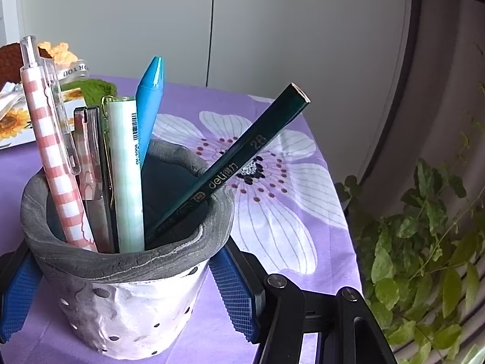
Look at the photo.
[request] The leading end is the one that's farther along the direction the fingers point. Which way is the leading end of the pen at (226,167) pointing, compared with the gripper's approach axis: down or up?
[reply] Down
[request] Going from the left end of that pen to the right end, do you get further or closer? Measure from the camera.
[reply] Closer
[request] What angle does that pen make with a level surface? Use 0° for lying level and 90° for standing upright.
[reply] 61 degrees
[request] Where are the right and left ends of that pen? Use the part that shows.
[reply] (302,90) and (145,239)
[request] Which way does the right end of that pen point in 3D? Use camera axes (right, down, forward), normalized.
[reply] [0.68, -0.57, -0.46]
